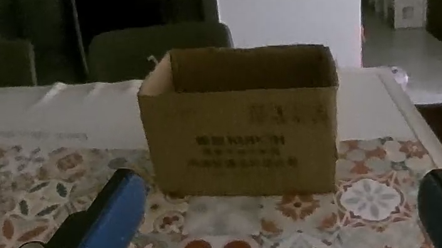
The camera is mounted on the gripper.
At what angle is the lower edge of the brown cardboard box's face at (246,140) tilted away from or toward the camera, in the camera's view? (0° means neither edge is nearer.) Away from the camera by 34 degrees.
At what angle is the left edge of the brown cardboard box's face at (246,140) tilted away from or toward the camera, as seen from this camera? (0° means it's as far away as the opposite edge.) Away from the camera by 7 degrees.
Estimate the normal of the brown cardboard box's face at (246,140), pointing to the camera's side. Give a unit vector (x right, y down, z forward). x=-0.16, y=0.53, z=-0.83
